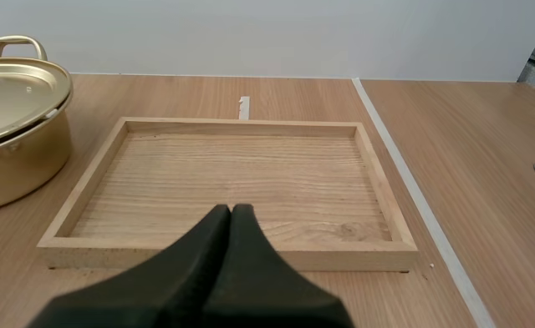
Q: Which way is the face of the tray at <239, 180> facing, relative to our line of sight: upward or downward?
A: up
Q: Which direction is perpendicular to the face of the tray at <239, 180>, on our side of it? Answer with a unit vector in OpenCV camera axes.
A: x=0.04, y=-0.74, z=-0.67
